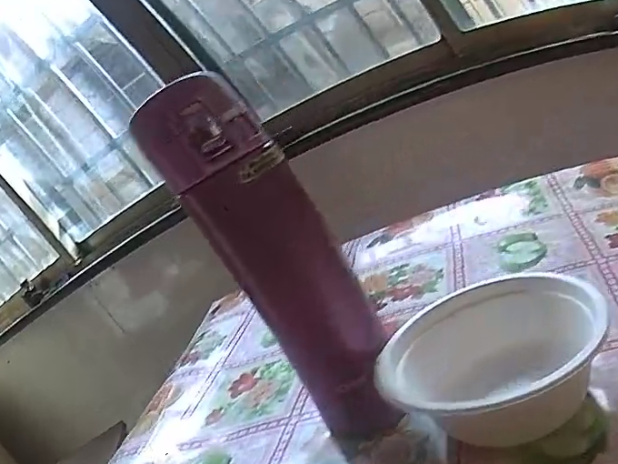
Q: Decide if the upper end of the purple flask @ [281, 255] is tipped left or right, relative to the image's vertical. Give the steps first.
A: Ends: upper [168, 83]; lower [373, 442]
Result: left
